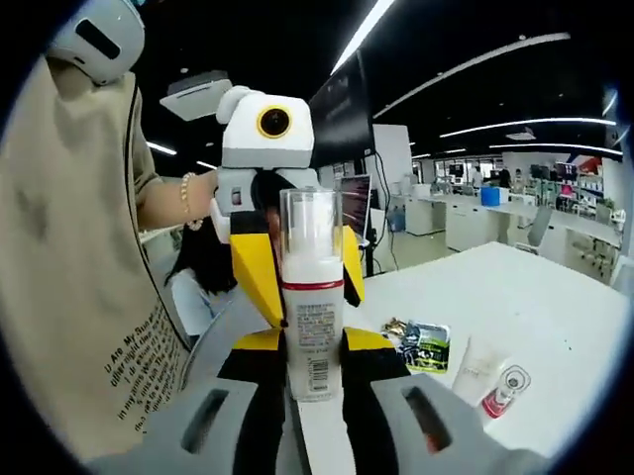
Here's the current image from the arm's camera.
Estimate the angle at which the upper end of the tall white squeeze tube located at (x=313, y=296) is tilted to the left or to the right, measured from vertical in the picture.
0°
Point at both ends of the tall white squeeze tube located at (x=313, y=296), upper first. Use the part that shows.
(x=314, y=189) and (x=313, y=401)
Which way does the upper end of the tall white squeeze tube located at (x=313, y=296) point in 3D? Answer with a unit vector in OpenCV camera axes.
[0.01, -1.00, 0.00]
